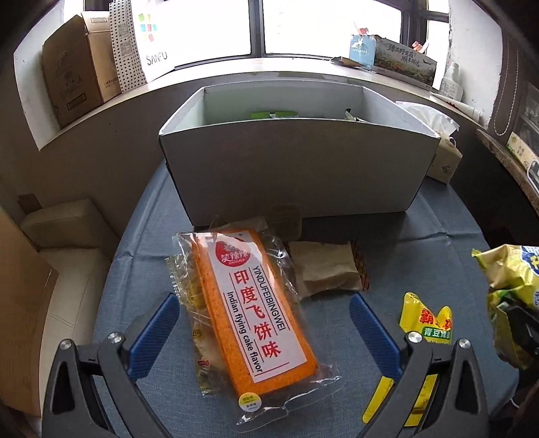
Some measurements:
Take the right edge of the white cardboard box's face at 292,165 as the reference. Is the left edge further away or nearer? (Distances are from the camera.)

Nearer

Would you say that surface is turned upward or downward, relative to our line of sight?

Down

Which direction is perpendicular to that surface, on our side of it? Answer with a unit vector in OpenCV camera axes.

x=0.09, y=0.73, z=-0.68

